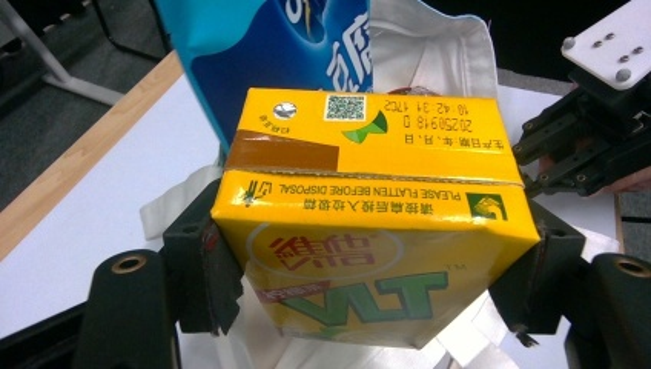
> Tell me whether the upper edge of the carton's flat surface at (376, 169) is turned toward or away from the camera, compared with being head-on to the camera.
away
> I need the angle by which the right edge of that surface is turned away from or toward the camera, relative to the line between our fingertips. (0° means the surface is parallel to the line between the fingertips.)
0 degrees
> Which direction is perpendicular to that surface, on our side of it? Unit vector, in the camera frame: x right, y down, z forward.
[0.00, -0.47, -0.88]
